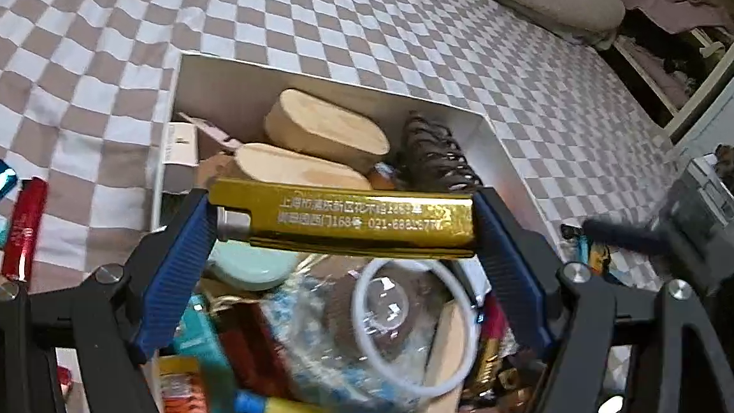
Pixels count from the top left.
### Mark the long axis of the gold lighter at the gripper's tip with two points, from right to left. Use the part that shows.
(476,231) and (207,204)

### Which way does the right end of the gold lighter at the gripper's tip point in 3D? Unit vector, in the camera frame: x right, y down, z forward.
x=0.99, y=0.10, z=0.09

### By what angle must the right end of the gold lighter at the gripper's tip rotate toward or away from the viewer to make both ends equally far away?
turn it toward the viewer by 2 degrees

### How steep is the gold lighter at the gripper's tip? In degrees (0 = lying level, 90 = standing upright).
21 degrees

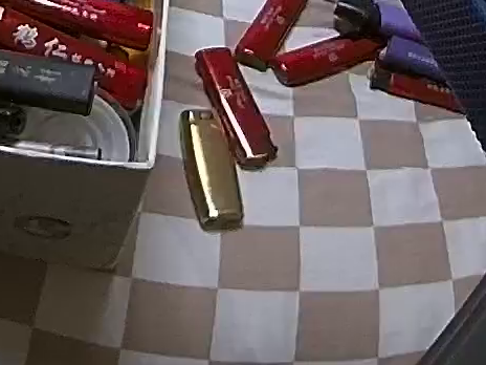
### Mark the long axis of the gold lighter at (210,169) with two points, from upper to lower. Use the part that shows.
(196,108) and (224,230)

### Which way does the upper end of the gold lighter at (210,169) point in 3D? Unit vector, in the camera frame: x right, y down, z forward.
x=-0.23, y=-0.87, z=0.44

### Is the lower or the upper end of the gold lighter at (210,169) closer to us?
the lower end

